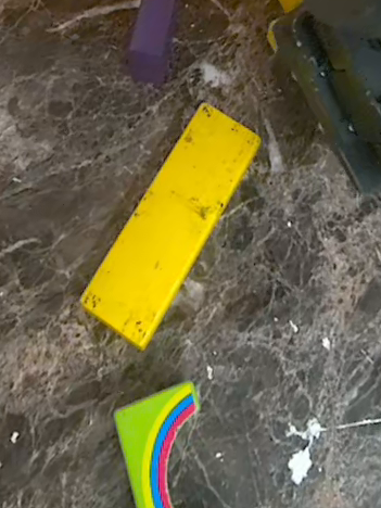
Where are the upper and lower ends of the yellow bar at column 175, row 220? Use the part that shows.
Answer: column 232, row 118 and column 113, row 330
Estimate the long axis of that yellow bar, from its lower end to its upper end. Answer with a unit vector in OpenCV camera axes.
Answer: (0.51, -0.85, 0.17)
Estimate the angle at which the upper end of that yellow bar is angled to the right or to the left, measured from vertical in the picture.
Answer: Right by 29 degrees
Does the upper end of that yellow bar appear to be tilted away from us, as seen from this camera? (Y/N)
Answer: Y
